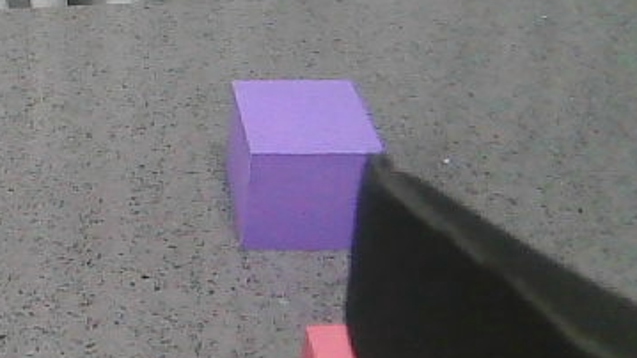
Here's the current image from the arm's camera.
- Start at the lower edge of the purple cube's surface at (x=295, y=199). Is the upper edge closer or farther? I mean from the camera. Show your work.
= Normal (right, down, forward): (0.19, 0.62, -0.76)
Result: closer
